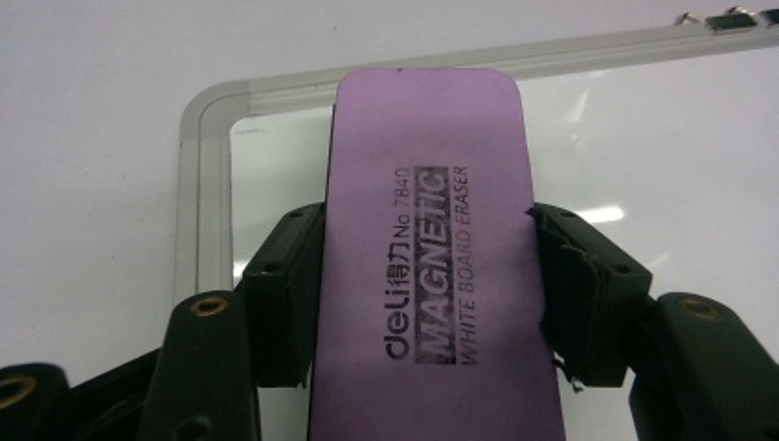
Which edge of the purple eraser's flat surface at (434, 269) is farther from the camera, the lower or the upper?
upper
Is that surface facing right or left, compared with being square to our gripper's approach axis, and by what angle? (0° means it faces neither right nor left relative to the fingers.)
1 degree left
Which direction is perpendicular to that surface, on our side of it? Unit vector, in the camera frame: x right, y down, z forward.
x=-0.01, y=-0.36, z=-0.93
